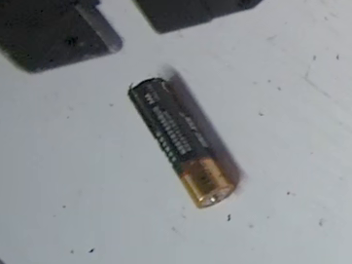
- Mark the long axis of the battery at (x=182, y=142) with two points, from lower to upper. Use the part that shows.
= (x=220, y=200) and (x=144, y=81)
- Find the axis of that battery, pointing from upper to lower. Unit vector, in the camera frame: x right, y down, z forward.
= (0.44, 0.80, -0.41)
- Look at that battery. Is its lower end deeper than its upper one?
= No
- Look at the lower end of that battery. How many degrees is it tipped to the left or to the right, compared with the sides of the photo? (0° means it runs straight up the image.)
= 32 degrees to the right
